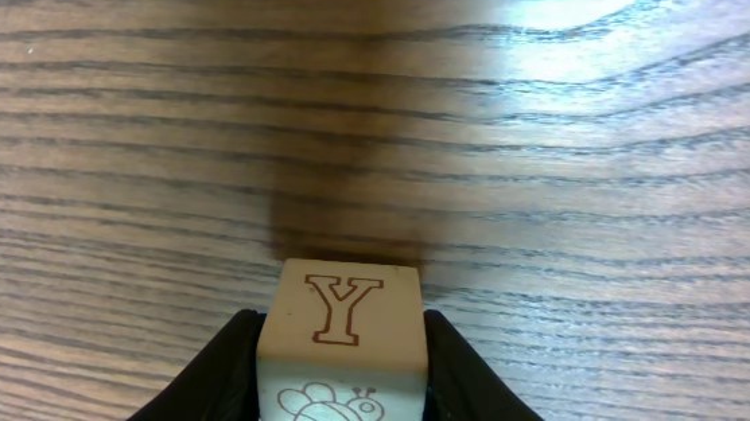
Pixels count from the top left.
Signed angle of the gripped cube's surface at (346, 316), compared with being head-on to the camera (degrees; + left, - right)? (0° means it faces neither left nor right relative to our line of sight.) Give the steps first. Normal (right, down, forward): x=0.05, y=-0.89, z=-0.46
Result: -2
